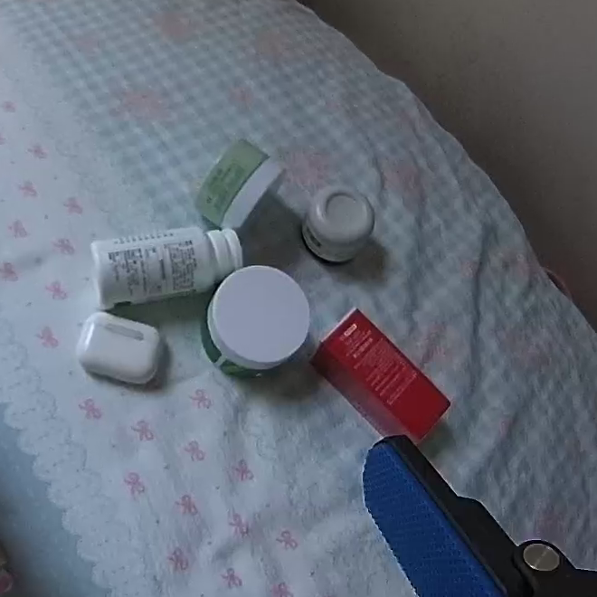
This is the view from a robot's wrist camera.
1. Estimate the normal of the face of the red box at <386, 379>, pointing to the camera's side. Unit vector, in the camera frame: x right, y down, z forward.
x=0.22, y=-0.42, z=-0.88
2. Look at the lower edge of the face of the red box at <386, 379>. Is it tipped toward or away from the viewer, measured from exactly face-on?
Toward.
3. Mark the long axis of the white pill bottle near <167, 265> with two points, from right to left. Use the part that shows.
<242, 252> and <92, 277>
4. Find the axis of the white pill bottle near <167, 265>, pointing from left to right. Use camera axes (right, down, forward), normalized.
x=0.88, y=-0.17, z=0.44
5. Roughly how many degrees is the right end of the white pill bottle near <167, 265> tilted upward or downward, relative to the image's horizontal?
9° up.
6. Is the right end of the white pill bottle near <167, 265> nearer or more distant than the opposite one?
More distant.
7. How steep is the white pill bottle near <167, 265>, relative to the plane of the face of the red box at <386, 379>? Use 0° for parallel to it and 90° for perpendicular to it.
7°.
